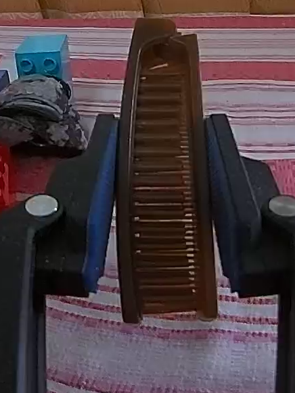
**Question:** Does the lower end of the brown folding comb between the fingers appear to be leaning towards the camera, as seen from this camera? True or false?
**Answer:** True.

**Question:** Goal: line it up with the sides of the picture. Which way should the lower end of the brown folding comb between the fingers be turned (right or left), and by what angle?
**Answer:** Turn it left by 1°.

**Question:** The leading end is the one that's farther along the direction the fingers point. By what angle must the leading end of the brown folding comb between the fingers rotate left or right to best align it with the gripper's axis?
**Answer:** Turn it right by 1°.

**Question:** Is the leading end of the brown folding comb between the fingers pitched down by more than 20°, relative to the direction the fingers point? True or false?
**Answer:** False.

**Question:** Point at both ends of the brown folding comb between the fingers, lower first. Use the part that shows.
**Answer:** <167, 321> and <160, 17>

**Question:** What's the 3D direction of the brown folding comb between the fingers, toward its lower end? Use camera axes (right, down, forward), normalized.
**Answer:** [0.00, 0.92, -0.38]

